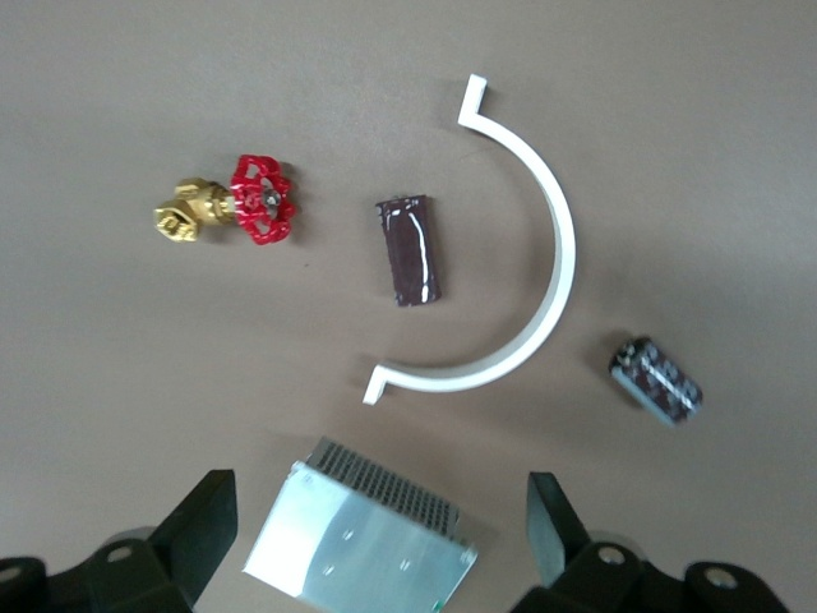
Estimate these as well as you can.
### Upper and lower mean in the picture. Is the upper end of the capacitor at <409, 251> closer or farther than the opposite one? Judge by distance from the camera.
closer

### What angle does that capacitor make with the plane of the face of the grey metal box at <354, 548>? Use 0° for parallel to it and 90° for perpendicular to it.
2 deg

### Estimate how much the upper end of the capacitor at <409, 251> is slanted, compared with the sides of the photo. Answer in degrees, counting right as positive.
-10

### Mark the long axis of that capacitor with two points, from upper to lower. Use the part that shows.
<400, 197> and <418, 305>

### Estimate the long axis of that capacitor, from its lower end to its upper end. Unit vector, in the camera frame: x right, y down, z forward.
[-0.17, -0.95, -0.25]

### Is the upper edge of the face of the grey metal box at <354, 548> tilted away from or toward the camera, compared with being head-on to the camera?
toward the camera

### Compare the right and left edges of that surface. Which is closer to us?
the right edge

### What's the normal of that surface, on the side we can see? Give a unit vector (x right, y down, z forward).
[-0.14, 0.23, -0.96]

